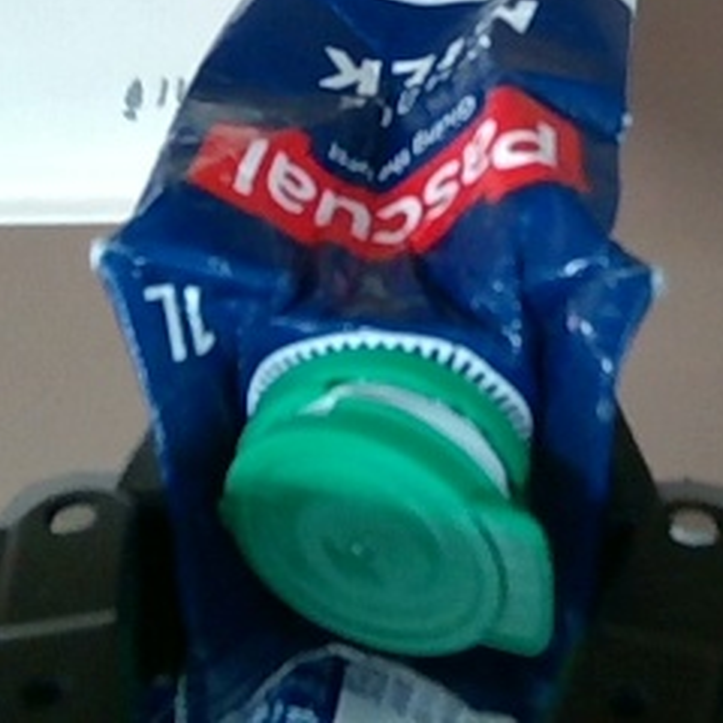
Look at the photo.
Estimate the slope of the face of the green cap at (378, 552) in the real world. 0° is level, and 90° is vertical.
9°

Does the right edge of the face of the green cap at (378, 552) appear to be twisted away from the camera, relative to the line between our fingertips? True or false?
False

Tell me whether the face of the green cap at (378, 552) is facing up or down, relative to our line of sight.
Down

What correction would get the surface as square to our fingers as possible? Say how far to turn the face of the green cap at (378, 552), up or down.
Turn it 18° up

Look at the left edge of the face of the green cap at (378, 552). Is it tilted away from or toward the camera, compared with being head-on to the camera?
Away

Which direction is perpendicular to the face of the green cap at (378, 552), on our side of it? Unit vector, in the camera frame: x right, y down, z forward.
x=-0.26, y=0.66, z=-0.71

